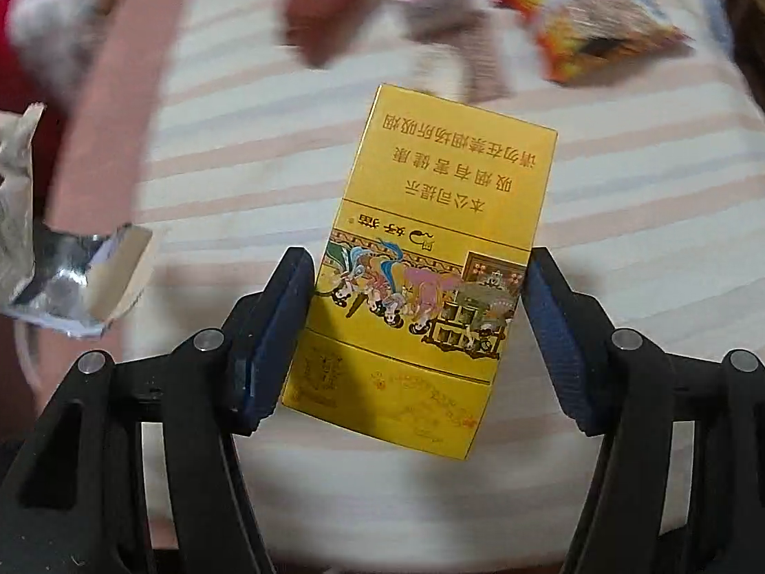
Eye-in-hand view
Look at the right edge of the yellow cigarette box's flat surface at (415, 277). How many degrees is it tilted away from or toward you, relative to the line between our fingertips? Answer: toward by 4°
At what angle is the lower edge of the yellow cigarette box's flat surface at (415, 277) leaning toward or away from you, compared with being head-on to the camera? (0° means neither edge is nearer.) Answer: away by 1°
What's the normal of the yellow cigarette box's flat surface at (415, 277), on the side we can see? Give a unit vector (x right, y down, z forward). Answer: [-0.15, 0.04, -0.99]
